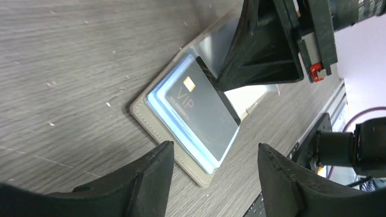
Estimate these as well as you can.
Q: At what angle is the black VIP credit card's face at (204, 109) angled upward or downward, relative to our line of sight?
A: 11 degrees up.
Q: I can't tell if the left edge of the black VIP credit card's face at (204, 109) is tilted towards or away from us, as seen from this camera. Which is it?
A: Towards.
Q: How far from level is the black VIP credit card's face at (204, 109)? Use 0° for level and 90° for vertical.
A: 4 degrees.
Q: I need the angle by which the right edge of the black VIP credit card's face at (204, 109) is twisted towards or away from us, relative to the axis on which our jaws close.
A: 47 degrees away.
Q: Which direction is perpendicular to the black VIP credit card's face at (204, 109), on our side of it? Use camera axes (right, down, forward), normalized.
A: x=0.65, y=-0.14, z=-0.74
